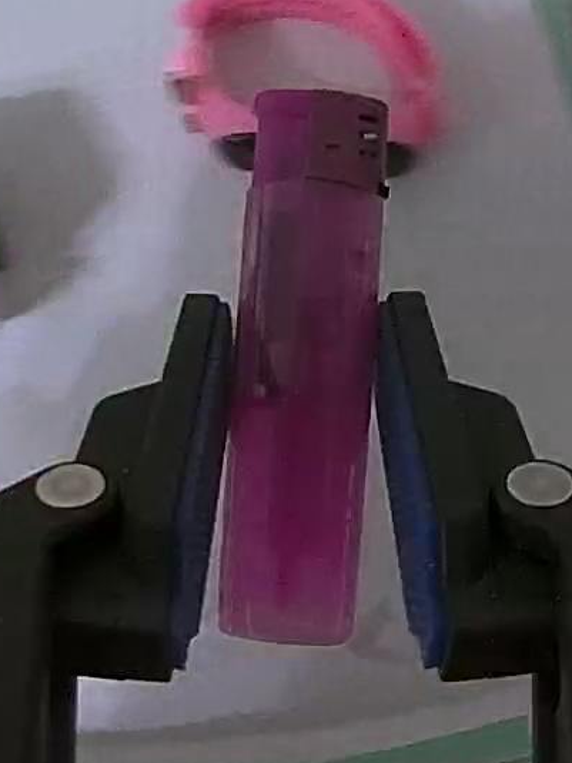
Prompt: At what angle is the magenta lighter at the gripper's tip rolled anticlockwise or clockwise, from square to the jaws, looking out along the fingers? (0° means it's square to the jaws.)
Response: clockwise by 5°

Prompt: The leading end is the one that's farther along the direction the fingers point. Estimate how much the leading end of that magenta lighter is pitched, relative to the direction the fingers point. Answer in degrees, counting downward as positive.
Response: -58

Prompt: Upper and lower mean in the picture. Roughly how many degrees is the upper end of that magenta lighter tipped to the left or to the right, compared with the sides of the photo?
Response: to the right by 4°

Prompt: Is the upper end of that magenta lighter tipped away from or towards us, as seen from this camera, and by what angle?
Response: towards us by 1°

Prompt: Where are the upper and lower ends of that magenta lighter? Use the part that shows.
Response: (325, 88) and (286, 645)

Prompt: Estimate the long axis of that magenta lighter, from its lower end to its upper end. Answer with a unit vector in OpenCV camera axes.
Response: x=0.07, y=-1.00, z=-0.03

